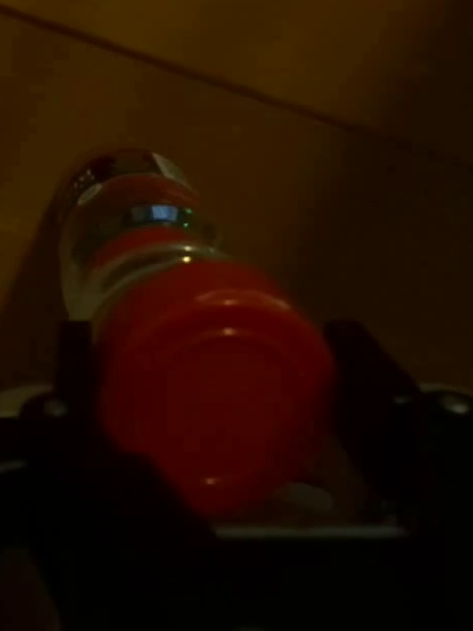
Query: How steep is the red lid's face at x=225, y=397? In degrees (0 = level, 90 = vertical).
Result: 8 degrees
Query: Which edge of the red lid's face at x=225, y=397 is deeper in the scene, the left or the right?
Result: Right
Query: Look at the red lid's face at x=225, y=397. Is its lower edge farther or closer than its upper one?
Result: Farther
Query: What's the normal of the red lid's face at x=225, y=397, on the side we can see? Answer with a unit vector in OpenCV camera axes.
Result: x=0.31, y=0.31, z=-0.90
